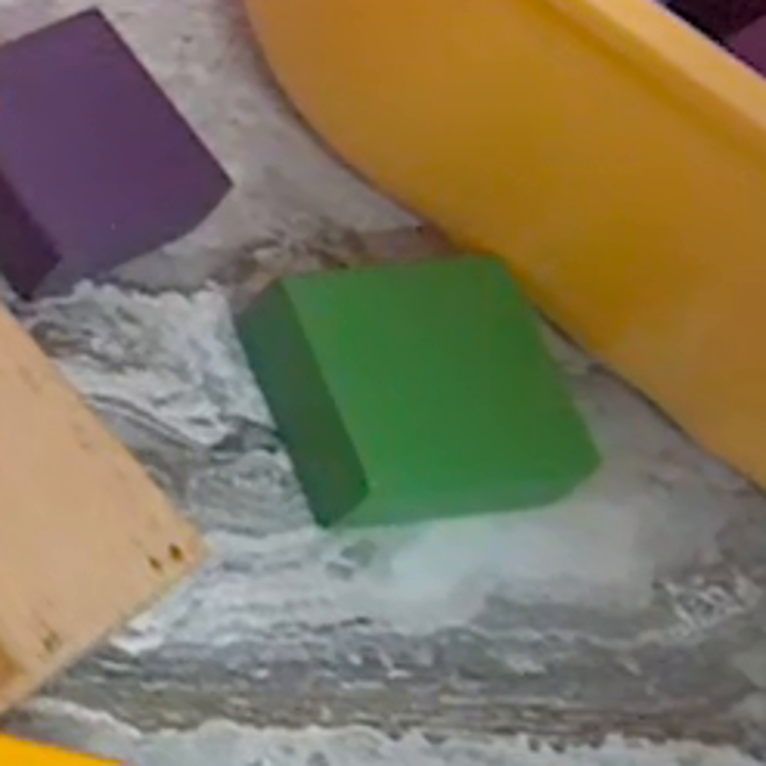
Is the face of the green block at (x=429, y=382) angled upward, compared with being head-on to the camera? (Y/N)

Y

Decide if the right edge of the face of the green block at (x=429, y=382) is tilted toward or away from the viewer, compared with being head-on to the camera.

Away from the viewer

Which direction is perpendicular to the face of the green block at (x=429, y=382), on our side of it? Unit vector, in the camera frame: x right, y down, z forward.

[0.44, -0.39, -0.81]

